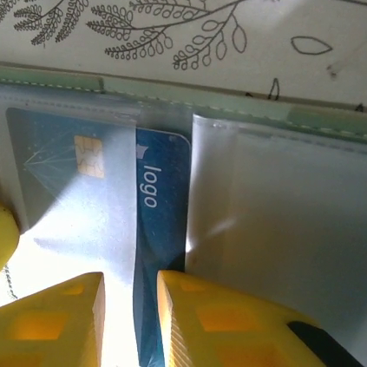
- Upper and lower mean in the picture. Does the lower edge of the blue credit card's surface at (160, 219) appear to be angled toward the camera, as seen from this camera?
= no
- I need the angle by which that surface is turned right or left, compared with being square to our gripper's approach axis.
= left by 24°
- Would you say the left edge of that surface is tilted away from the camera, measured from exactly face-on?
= yes
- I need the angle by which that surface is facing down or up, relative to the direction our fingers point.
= 0°
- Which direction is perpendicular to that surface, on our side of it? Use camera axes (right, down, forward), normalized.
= [-0.27, 0.46, -0.85]
